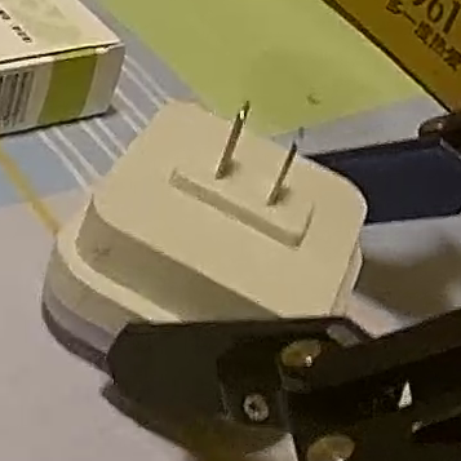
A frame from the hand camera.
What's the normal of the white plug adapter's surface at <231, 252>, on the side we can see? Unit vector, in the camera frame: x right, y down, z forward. [0.31, -0.70, -0.65]
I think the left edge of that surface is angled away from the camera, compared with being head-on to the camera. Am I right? no
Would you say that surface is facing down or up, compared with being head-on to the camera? up
